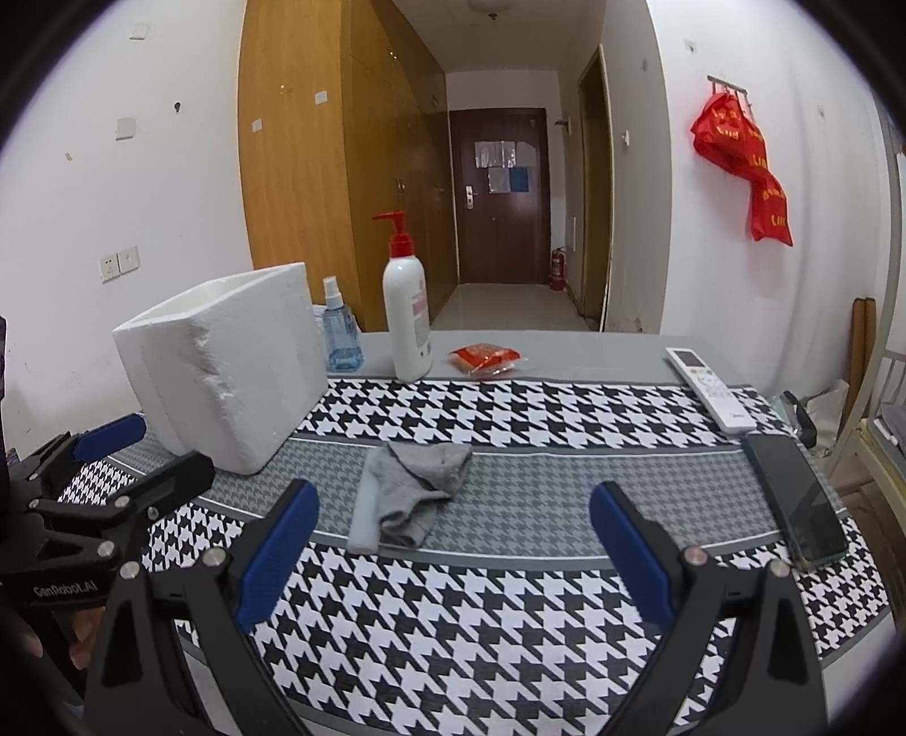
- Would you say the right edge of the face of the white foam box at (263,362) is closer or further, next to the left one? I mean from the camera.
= Further.
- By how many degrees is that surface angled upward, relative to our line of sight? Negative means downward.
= -1
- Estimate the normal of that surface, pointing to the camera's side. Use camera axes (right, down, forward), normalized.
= (0.98, 0.03, -0.19)
